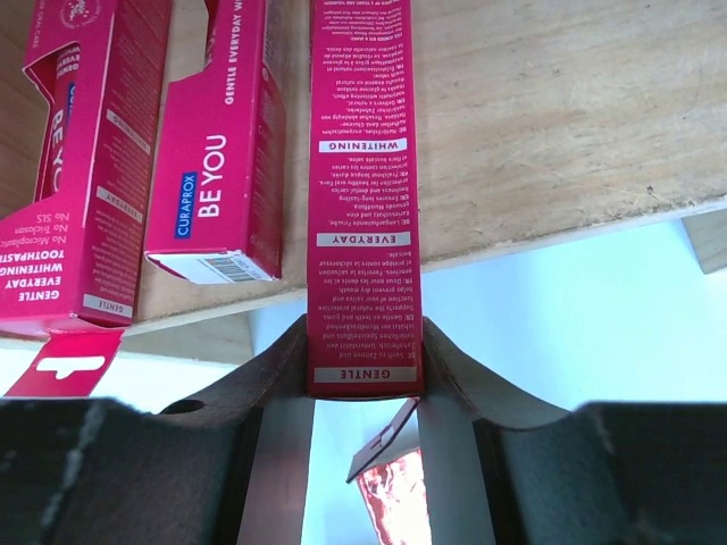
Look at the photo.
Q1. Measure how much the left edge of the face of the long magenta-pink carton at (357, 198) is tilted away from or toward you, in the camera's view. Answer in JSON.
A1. {"direction": "away", "degrees": 2}

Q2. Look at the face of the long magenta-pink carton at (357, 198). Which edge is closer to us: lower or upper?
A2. Lower.

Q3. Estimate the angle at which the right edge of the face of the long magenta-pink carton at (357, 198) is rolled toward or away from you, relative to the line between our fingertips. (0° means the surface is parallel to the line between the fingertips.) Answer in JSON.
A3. {"direction": "none", "degrees": 0}

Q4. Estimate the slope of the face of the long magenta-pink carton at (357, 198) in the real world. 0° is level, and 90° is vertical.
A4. 6°.

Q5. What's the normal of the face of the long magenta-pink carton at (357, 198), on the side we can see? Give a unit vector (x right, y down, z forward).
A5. x=-0.03, y=-0.23, z=-0.97

